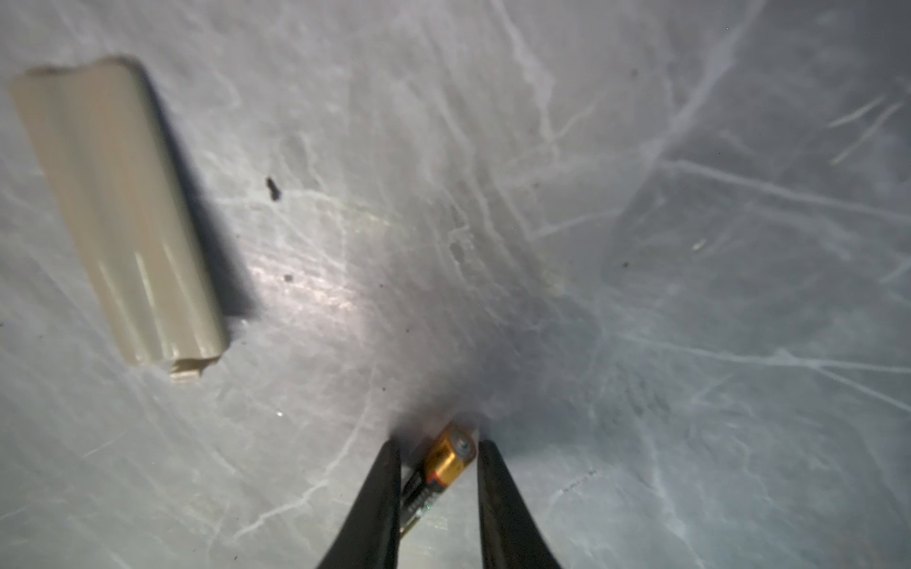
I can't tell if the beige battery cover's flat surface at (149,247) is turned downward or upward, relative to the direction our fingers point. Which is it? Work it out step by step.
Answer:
Normal (right, down, forward): x=0.08, y=0.27, z=-0.96
Fingers: x=-0.04, y=-0.47, z=0.88
Result: upward
